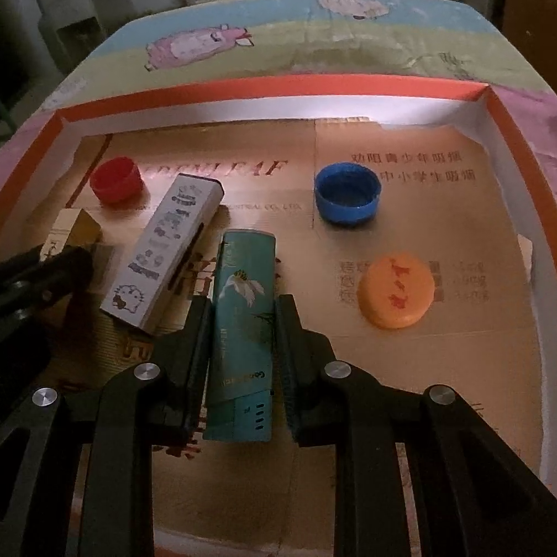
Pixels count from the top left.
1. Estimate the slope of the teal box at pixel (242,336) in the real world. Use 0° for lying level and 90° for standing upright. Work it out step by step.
Ends: lower (236,441); upper (249,229)
Axis, upper to lower (right, down, forward): [0.00, 0.90, -0.44]
Up: [-0.09, -0.47, -0.88]
Result: 2°
